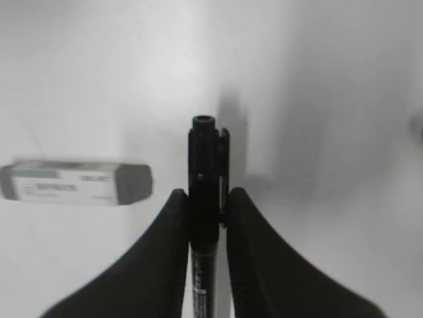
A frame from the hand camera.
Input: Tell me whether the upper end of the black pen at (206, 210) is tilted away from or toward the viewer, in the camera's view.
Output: toward
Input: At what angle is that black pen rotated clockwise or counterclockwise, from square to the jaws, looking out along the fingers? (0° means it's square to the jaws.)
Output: CW by 2°
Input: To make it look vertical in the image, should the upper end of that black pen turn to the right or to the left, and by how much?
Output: turn it left by 2°
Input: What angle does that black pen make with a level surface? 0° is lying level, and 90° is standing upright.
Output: 3°
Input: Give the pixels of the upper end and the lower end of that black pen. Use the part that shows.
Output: (209, 115) and (203, 317)
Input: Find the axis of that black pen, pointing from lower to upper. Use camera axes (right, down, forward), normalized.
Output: x=0.03, y=-0.94, z=-0.35
